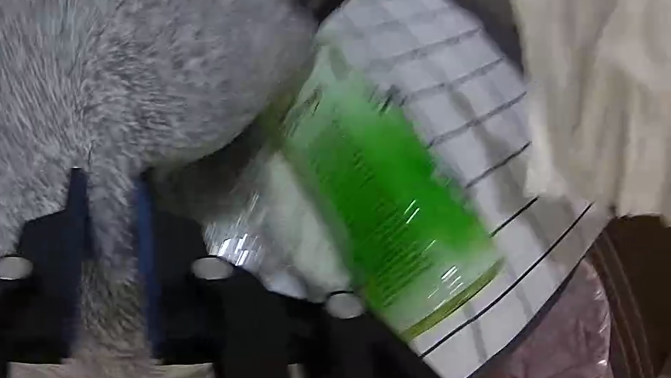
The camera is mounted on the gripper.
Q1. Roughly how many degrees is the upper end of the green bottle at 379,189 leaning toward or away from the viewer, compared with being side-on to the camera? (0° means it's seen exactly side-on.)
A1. 18° away

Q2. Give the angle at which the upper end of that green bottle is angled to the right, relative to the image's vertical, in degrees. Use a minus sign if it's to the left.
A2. -32

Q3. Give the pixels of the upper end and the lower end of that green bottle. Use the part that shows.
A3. 296,67 and 448,315

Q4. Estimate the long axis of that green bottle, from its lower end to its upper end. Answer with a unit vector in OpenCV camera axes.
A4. (-0.50, -0.80, 0.33)

